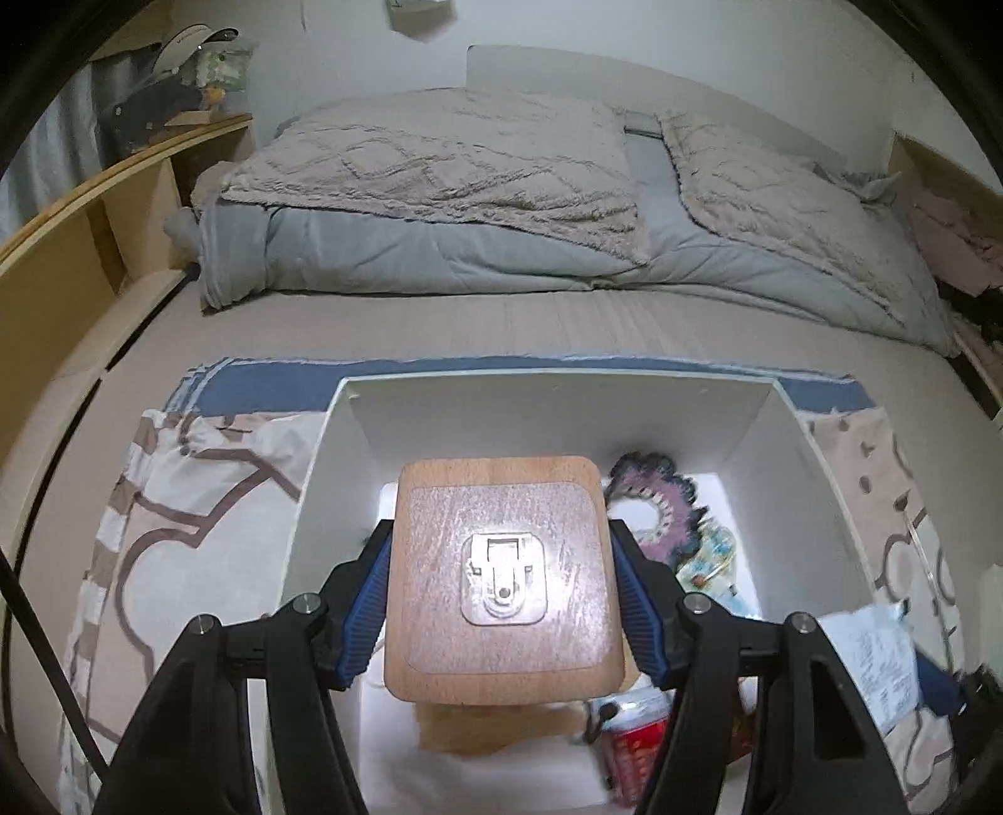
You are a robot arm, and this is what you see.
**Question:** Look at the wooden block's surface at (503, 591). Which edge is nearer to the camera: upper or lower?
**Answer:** lower

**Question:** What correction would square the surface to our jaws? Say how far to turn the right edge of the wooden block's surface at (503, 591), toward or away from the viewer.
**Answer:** turn it 2° away from the viewer

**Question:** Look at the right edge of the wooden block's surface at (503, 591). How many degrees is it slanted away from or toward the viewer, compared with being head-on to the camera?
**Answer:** 0°

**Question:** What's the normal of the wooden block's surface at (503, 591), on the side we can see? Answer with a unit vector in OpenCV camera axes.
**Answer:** x=-0.01, y=-0.61, z=-0.79

